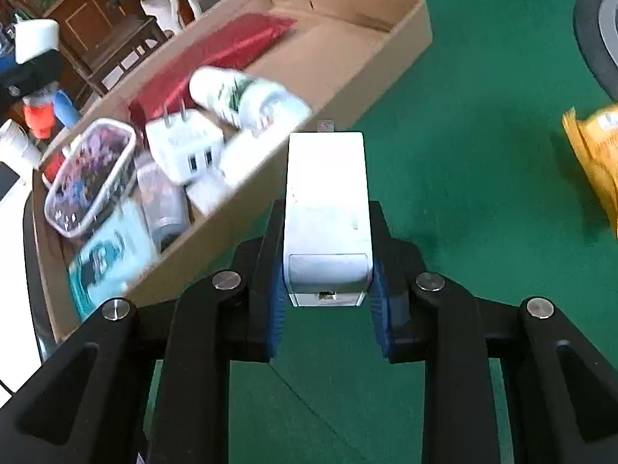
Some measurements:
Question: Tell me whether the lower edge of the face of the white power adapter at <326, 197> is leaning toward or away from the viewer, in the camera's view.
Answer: Toward

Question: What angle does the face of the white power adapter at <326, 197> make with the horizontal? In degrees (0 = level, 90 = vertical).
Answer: 17°

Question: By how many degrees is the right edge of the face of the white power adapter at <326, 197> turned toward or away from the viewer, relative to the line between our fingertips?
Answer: Toward by 3°

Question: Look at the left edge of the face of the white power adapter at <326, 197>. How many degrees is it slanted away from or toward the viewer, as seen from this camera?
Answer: Away by 2°

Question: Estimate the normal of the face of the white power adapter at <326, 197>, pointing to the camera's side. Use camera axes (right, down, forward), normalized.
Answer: x=-0.07, y=-0.42, z=-0.90

